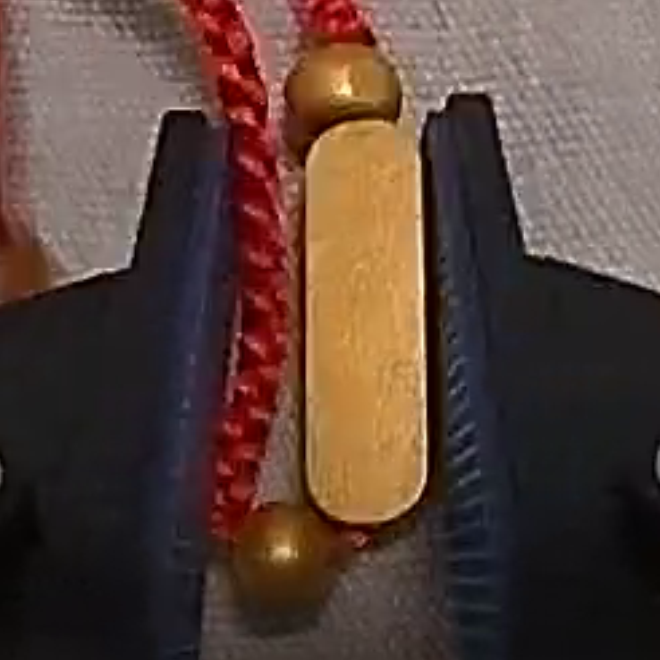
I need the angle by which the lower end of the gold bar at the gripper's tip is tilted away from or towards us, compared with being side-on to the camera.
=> 16 degrees towards us
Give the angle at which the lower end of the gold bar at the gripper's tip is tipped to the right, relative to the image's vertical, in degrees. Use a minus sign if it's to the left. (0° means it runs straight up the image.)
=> 1
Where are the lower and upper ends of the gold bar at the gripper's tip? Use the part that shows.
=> [365, 532] and [360, 119]
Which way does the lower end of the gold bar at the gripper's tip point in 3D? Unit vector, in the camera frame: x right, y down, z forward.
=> [0.00, 0.96, -0.27]
